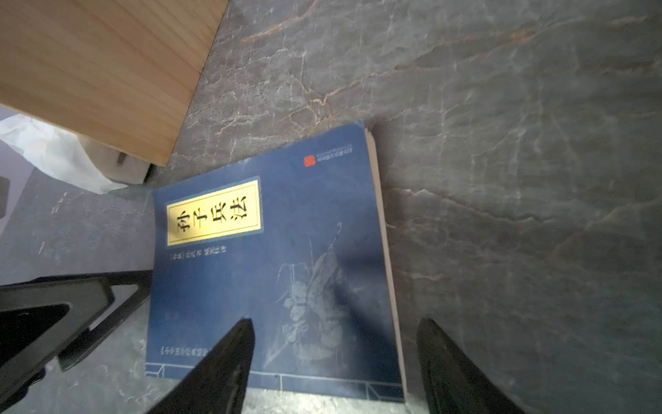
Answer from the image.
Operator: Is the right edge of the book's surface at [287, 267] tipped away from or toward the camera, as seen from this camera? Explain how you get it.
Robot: Normal (right, down, forward): x=-0.40, y=-0.15, z=-0.90
Result: toward the camera
